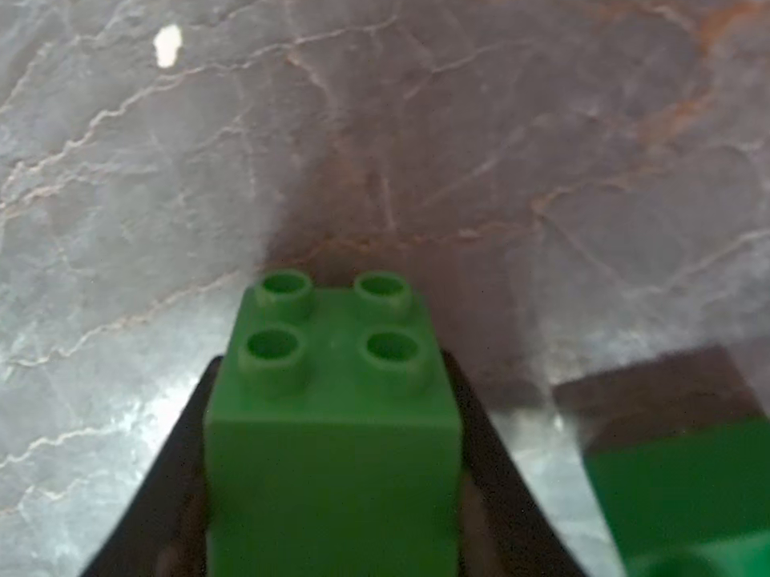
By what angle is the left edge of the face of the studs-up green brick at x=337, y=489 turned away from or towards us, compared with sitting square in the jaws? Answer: 3 deg away.
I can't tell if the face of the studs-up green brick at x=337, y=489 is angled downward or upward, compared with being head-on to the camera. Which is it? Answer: Down.
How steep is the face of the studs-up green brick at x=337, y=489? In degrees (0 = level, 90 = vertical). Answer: 6 deg.
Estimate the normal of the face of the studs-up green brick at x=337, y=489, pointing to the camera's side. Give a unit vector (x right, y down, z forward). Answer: [0.07, 0.44, -0.90]
